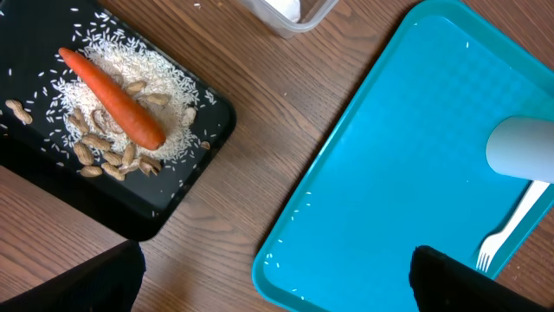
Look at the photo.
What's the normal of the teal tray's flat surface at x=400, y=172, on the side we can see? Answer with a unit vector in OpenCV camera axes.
[0.08, 0.20, -0.98]
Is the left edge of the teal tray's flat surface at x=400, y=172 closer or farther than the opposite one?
Closer.
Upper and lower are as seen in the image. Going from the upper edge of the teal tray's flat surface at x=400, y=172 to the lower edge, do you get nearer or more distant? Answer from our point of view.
More distant.
